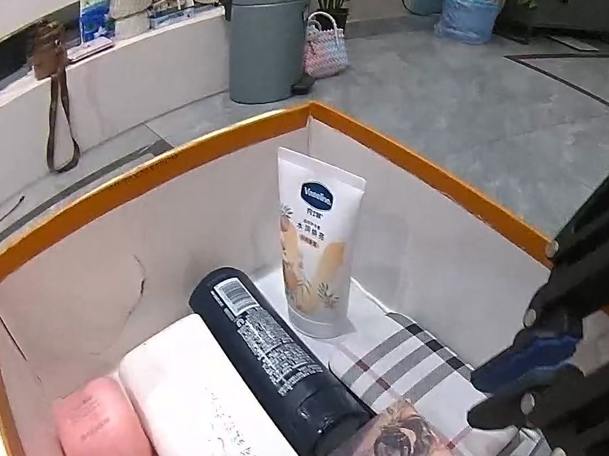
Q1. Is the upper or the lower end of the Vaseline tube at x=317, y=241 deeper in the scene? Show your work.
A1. Ends: lower x=316, y=339; upper x=324, y=145
Axis, upper to lower (right, down, forward): [0.01, 0.89, 0.46]
Result: Lower.

